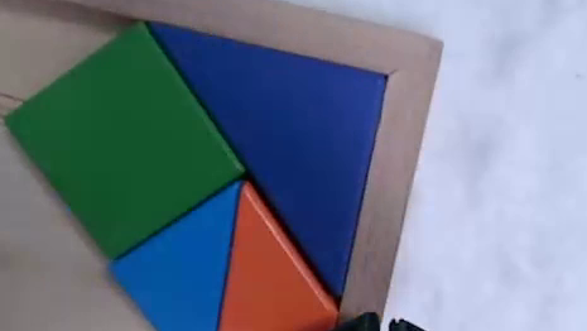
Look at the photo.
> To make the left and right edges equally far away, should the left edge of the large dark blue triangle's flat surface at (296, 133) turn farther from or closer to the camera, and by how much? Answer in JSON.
{"turn": "closer", "degrees": 9}
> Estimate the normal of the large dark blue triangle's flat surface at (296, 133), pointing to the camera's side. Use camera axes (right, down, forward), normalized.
x=-0.17, y=0.02, z=-0.99
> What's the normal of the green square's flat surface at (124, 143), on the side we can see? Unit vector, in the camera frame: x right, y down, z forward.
x=-0.21, y=0.03, z=-0.98
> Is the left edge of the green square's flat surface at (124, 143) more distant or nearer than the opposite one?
More distant
